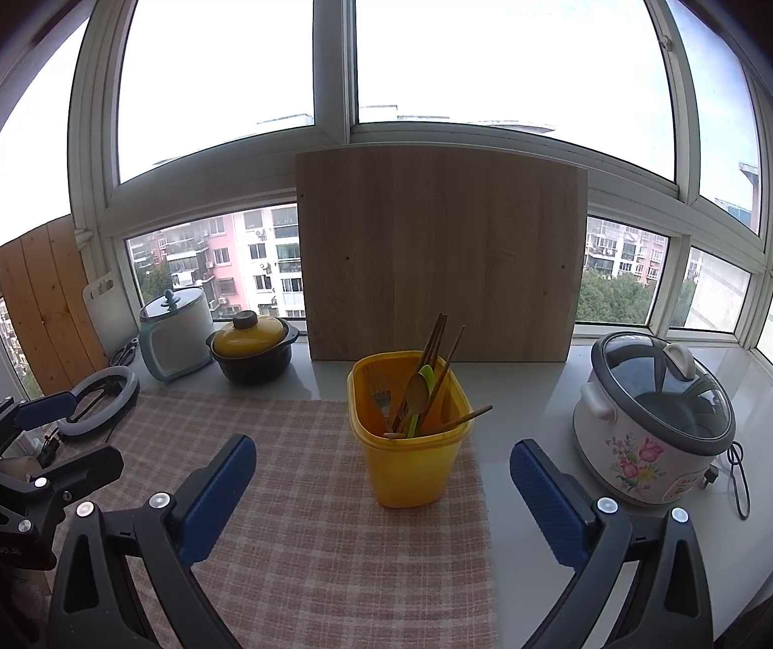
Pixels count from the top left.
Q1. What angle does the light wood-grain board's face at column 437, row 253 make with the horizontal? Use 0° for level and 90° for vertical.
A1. 83°.

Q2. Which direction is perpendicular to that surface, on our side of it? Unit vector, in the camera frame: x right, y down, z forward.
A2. x=-0.05, y=0.35, z=-0.94

